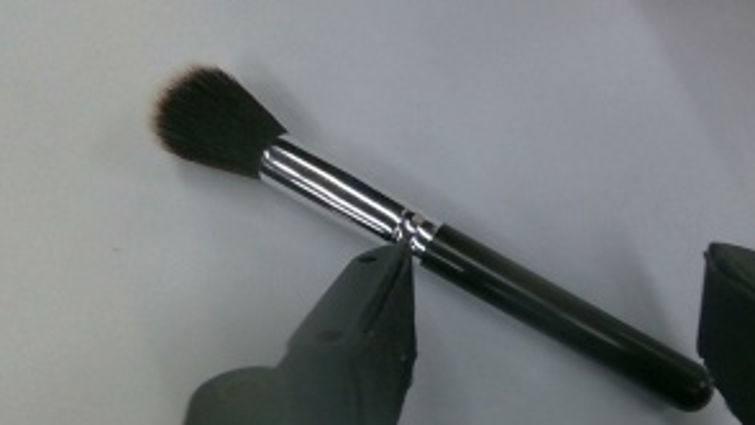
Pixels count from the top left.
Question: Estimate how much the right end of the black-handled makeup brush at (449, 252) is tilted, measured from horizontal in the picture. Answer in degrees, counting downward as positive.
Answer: 28

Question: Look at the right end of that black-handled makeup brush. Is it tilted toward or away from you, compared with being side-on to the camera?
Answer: toward

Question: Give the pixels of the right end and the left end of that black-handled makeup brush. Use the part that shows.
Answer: (711, 394) and (161, 96)

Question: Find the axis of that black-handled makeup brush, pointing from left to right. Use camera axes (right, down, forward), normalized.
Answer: (0.84, 0.46, -0.30)

